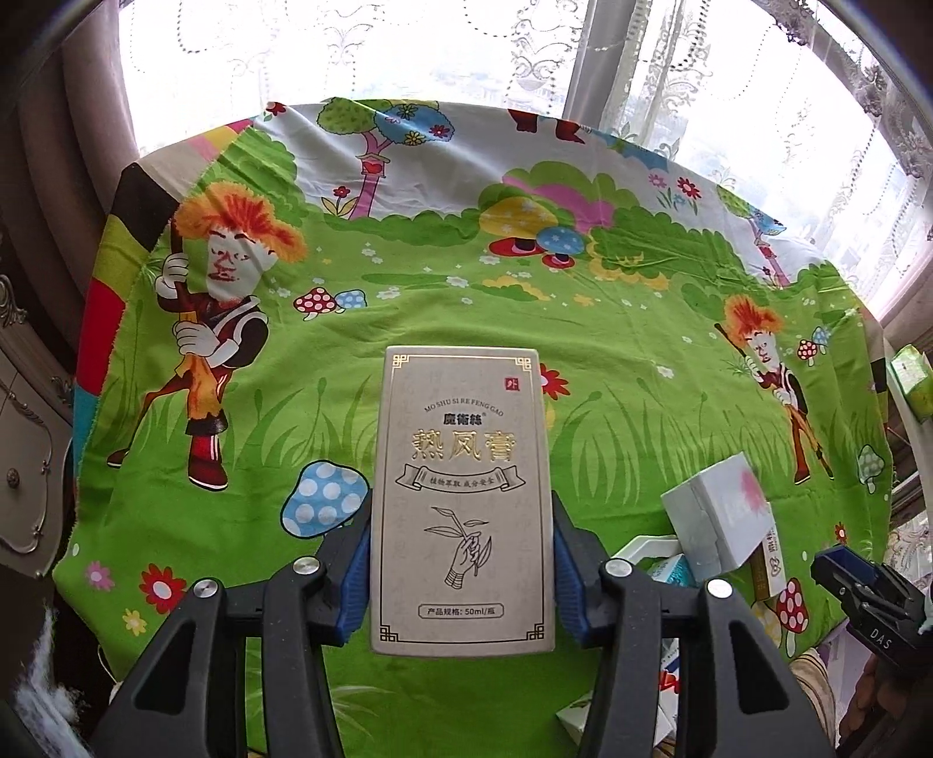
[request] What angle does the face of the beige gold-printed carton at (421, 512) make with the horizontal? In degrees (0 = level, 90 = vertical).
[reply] 11 deg.
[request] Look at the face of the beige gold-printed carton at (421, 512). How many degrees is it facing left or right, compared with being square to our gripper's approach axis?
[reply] Right by 2 deg.
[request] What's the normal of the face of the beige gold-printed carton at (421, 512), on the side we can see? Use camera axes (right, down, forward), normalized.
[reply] [0.06, -0.46, -0.89]
